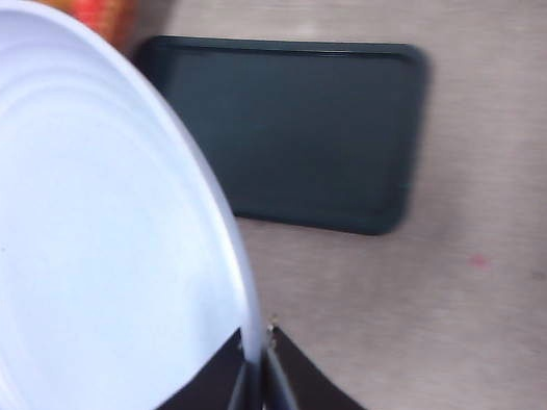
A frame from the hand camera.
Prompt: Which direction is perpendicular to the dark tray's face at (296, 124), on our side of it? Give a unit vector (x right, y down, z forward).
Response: [-0.21, -0.39, -0.90]

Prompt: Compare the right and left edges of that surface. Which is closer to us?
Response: right

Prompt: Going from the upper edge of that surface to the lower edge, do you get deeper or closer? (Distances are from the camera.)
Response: closer

